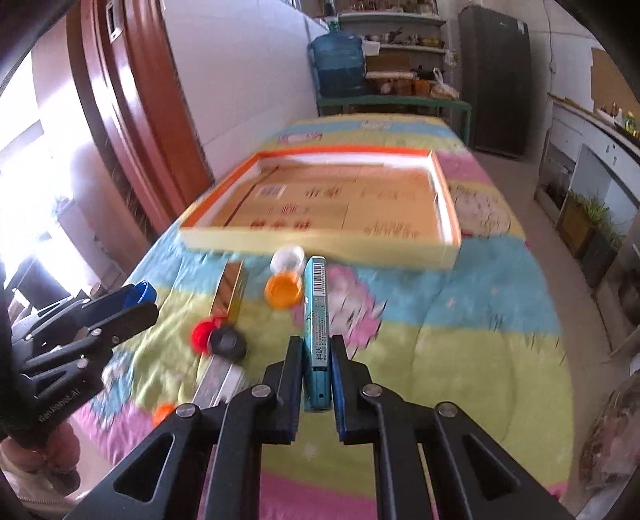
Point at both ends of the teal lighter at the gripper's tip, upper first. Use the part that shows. (x=314, y=256) and (x=318, y=411)
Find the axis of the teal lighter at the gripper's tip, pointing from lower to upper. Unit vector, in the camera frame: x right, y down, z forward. (-0.03, -0.73, 0.68)
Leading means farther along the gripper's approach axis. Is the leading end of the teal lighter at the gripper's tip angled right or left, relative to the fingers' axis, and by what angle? Left by 2°.
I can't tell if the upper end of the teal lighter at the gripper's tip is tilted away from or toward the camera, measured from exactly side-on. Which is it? Away from the camera.
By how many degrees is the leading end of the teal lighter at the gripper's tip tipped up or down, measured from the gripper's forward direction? Up by 37°.
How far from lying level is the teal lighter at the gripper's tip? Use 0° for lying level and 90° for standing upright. 3°.
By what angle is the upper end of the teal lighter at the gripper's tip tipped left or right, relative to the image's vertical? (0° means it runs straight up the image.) Left by 2°.
